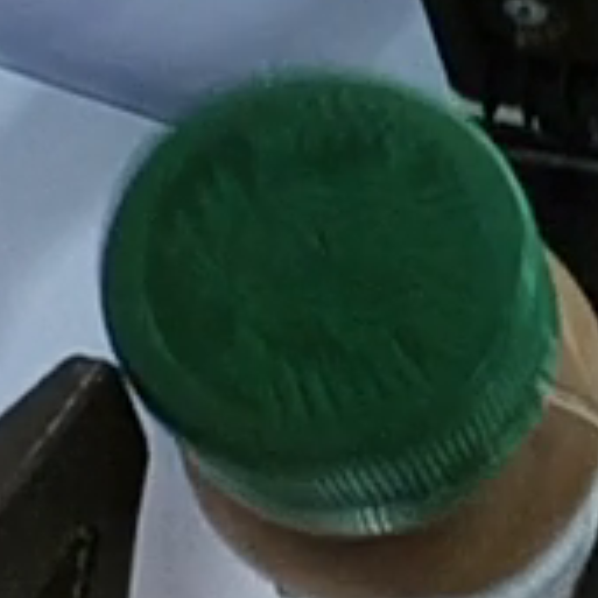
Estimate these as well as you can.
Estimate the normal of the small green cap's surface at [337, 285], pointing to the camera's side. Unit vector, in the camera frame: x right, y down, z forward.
x=-0.19, y=-0.21, z=-0.96
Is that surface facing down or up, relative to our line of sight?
Up
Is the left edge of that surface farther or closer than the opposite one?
Farther
